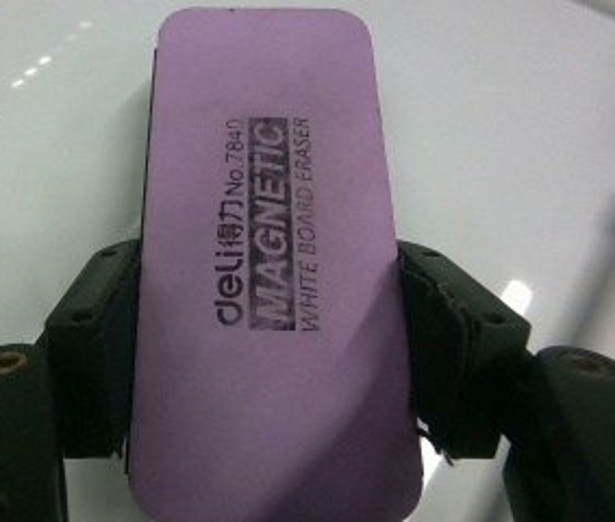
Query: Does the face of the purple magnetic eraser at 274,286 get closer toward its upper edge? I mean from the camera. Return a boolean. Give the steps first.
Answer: Normal (right, down, forward): (0.16, -0.31, -0.94)
Result: false
